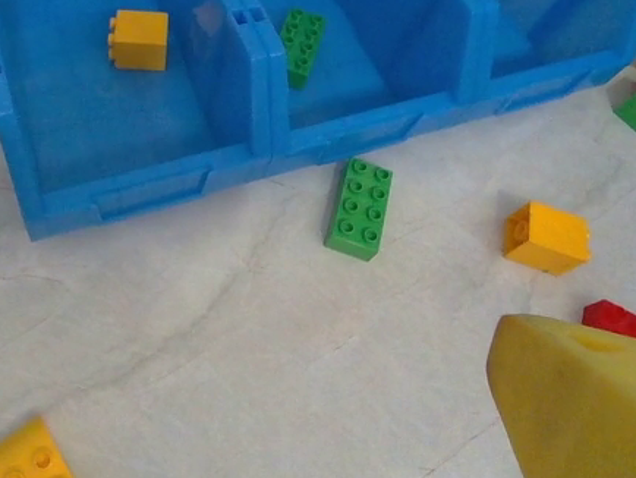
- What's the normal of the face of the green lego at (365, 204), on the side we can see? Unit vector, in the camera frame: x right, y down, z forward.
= (0.26, -0.39, -0.89)
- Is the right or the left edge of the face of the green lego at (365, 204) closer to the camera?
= the left edge
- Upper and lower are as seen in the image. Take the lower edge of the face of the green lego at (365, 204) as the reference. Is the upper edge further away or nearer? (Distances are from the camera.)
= further away
